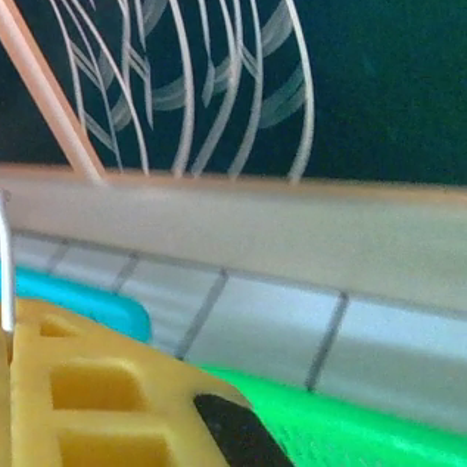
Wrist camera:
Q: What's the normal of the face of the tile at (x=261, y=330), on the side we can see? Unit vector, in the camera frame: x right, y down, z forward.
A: [-0.30, -0.69, -0.66]
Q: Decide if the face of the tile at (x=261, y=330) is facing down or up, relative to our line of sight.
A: Up
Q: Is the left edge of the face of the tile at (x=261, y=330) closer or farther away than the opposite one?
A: Farther away
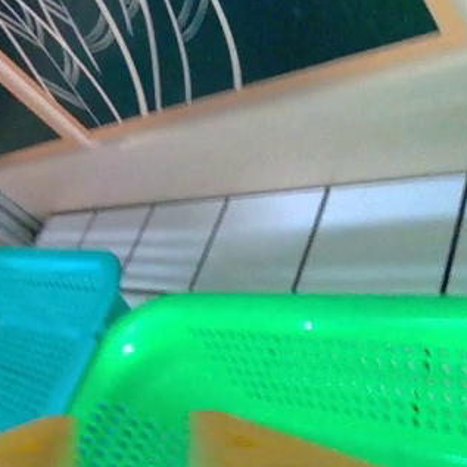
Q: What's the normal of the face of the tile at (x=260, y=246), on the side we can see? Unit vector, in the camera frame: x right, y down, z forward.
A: [-0.57, -0.52, -0.64]
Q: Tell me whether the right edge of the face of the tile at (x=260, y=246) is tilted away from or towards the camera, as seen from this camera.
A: Towards
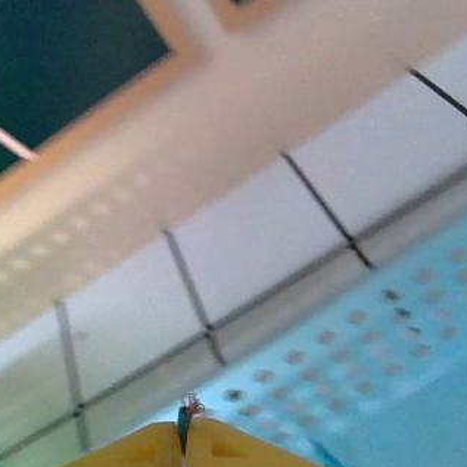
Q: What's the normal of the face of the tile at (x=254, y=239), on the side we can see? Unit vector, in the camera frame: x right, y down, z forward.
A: [-0.43, -0.56, -0.71]
